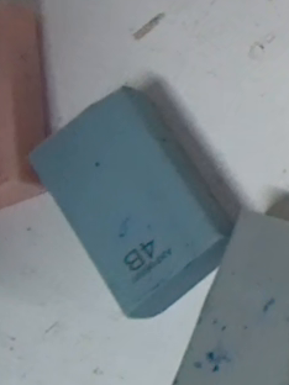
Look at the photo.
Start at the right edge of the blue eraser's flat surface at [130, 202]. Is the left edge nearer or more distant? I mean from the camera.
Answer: More distant
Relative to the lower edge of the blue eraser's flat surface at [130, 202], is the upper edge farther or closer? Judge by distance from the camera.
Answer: Farther
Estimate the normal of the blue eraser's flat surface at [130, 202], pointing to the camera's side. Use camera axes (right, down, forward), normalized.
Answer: x=-0.58, y=-0.18, z=-0.79
